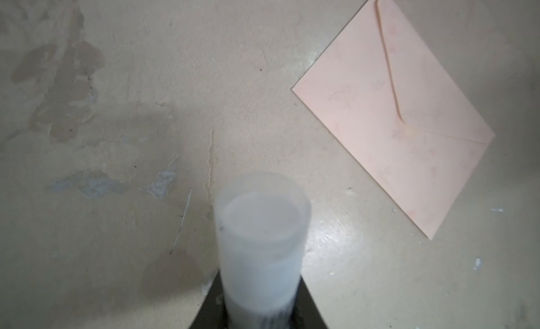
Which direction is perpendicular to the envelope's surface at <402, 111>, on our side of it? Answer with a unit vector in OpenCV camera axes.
[0.23, -0.02, -0.97]

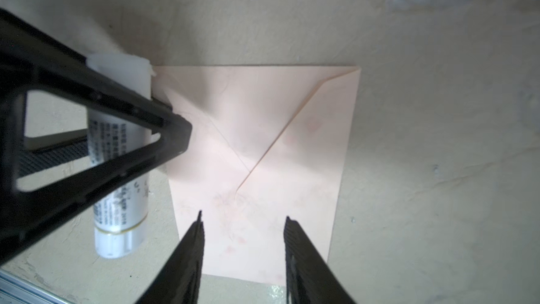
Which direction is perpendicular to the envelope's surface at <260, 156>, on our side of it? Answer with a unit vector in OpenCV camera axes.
[-0.05, 0.51, -0.86]

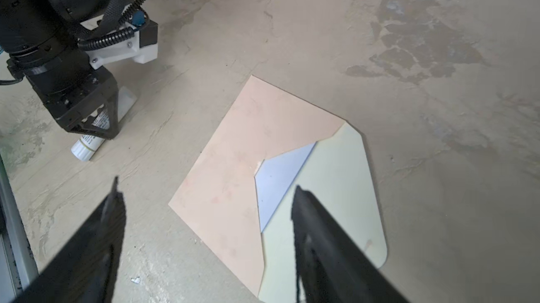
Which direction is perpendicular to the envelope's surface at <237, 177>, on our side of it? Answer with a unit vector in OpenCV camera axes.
[-0.18, -0.27, -0.95]

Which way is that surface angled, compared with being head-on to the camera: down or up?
up

